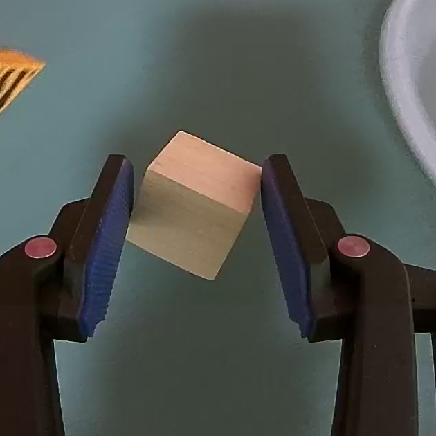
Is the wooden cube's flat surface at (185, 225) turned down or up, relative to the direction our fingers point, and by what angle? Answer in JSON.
{"direction": "down", "degrees": 2}

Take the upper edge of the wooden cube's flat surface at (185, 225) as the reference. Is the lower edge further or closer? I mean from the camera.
further

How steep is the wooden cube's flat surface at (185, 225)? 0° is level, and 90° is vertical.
61°

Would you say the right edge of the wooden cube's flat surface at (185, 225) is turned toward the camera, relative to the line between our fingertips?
yes

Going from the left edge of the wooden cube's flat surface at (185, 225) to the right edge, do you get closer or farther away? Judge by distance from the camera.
closer

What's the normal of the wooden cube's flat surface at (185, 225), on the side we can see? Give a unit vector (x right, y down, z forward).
[-0.30, 0.59, -0.75]

